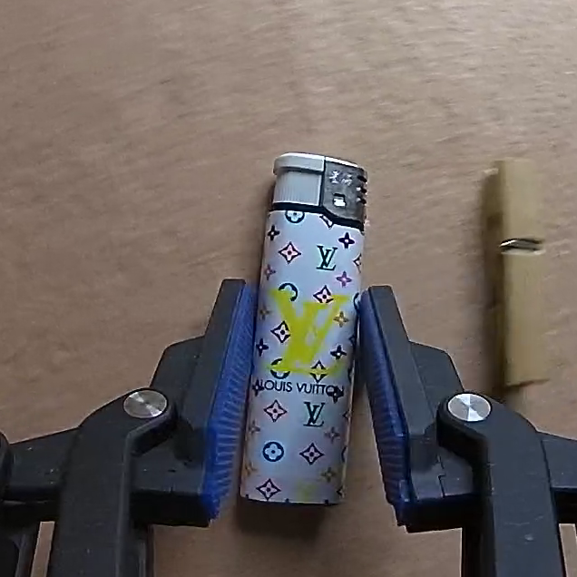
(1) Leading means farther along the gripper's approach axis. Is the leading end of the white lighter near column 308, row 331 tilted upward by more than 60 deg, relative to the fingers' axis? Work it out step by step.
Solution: Ends: upper column 318, row 154; lower column 296, row 506
Axis, lower to upper (right, down, forward): [0.07, -0.99, 0.16]
Fingers: [0.02, -0.49, 0.87]
Result: no
